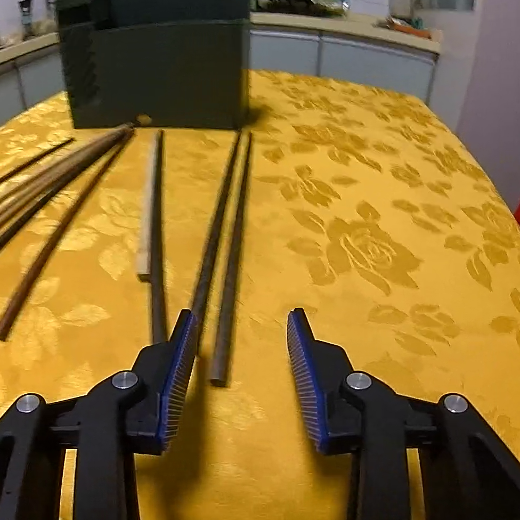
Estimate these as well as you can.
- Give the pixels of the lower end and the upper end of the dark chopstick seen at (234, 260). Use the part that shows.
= (218, 386) and (250, 134)
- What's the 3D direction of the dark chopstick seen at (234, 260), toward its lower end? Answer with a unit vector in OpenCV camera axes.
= x=-0.03, y=0.69, z=-0.72
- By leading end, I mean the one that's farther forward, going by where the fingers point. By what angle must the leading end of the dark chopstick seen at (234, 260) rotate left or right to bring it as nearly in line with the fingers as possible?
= Turn it left by 5°
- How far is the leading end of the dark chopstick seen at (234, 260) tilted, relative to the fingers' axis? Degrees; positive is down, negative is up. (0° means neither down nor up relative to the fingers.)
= -25
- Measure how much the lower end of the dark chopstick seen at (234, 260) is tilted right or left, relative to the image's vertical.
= Left by 7°
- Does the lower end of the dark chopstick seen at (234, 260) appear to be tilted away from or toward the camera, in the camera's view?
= Toward the camera
